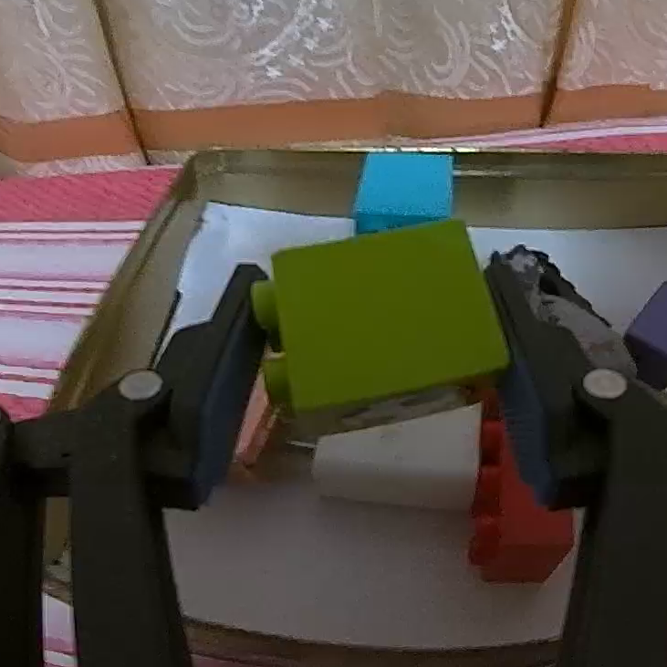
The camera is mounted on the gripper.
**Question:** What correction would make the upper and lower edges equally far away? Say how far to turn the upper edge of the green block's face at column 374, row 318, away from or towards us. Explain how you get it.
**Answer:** Normal (right, down, forward): (-0.06, -0.33, -0.94)
Result: Turn it towards us by 21 deg.

